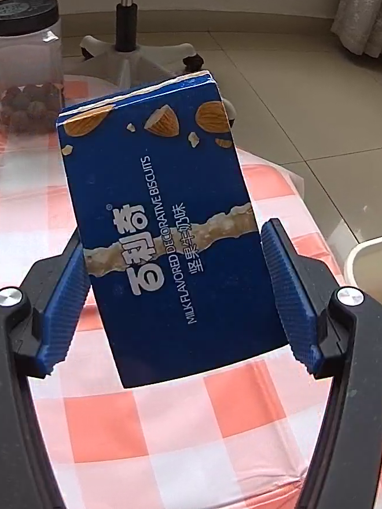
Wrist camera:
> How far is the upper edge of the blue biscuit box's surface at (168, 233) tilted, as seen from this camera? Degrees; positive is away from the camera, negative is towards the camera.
-5
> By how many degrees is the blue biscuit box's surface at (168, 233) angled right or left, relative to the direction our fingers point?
left by 1°
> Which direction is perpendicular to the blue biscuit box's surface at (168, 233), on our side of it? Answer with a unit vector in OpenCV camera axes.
x=0.03, y=0.15, z=-0.99
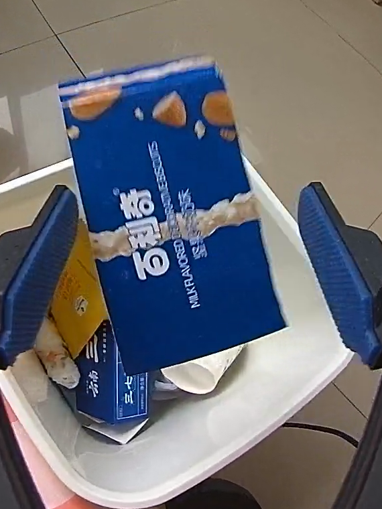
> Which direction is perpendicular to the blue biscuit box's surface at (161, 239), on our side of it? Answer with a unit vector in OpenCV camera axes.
x=0.14, y=0.07, z=-0.99
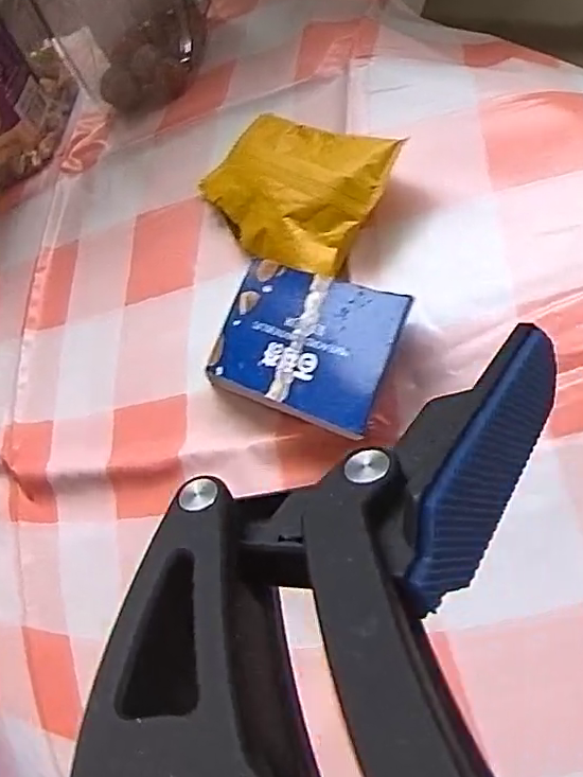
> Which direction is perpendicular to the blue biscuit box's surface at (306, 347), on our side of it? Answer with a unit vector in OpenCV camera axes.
x=-0.58, y=-0.38, z=-0.72
